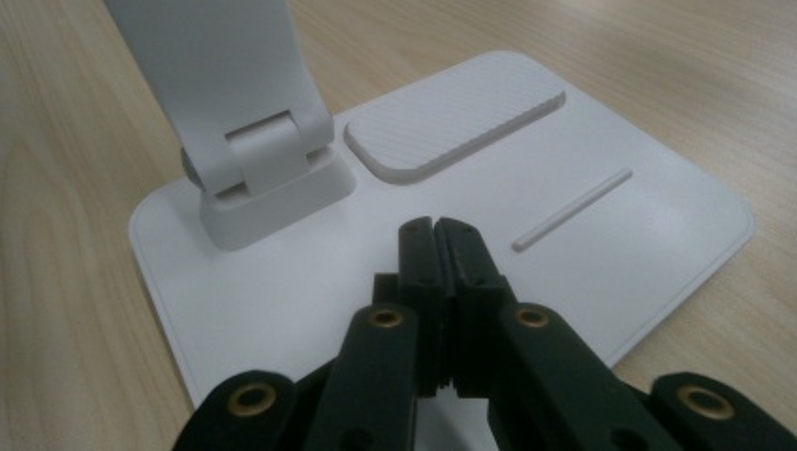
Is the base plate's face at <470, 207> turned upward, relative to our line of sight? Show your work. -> Normal (right, down, forward): x=0.02, y=-0.57, z=-0.82
Result: Yes
